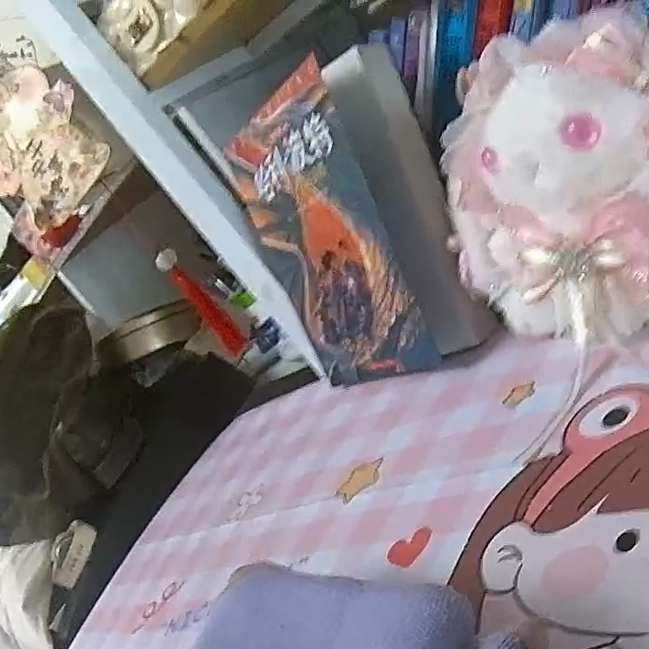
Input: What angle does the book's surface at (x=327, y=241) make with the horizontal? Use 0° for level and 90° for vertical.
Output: 75°.
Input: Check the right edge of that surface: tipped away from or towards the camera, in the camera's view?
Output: Towards.
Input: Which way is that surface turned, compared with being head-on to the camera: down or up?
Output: Down.
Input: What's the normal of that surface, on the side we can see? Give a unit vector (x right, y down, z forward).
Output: [-0.80, 0.41, -0.45]
